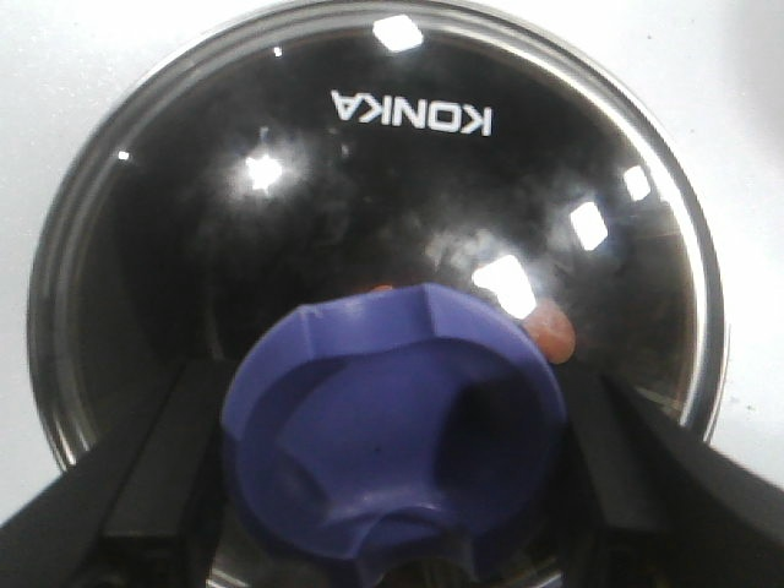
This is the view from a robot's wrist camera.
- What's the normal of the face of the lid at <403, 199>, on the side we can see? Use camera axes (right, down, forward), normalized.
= (0.02, 0.11, -0.99)
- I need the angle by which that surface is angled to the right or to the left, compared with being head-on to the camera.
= right by 2 deg
